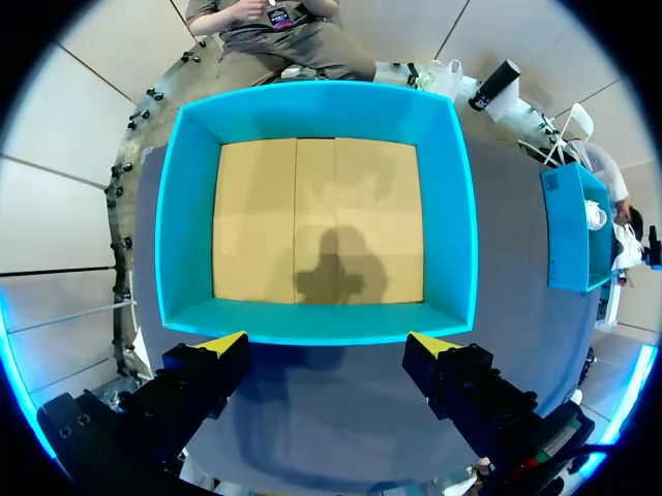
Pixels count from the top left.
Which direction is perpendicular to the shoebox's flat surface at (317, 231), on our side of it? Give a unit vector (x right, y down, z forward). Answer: (0.01, -0.02, -1.00)
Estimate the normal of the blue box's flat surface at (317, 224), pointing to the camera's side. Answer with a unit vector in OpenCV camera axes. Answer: (0.02, -0.02, -1.00)
